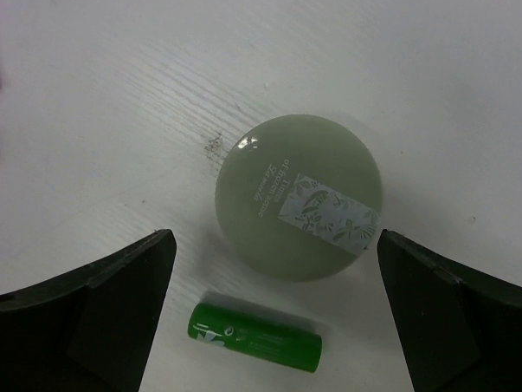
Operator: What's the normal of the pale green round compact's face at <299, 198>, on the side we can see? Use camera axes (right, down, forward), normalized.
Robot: [-0.03, 0.11, -0.99]
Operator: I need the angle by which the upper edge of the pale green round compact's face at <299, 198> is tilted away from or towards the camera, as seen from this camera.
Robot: towards by 7°
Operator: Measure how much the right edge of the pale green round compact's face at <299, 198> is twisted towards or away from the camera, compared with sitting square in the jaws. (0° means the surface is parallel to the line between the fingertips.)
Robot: away by 1°
